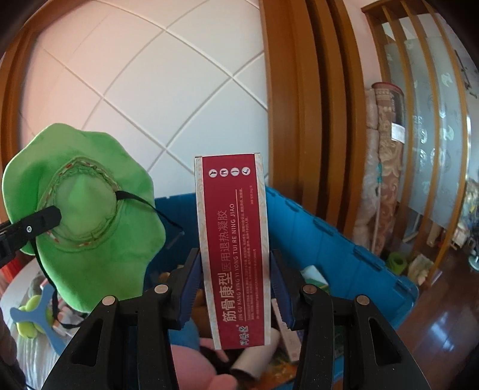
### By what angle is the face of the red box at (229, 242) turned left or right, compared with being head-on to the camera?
0 degrees

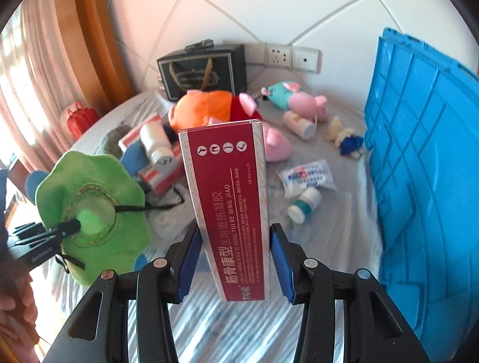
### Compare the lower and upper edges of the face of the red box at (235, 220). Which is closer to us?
Upper

